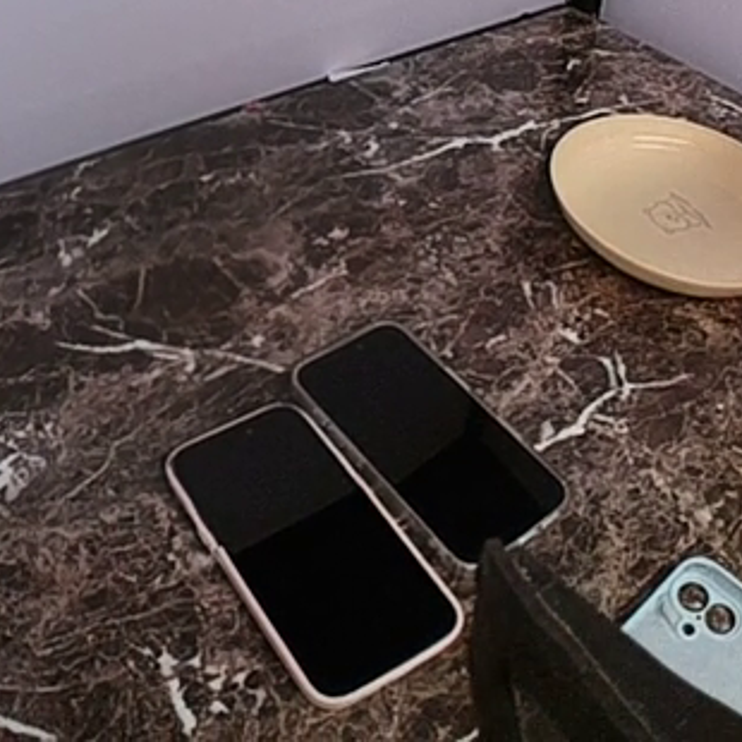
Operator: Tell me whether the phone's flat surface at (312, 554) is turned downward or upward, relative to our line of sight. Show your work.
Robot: Normal (right, down, forward): x=0.08, y=-0.65, z=-0.76
Result: Up
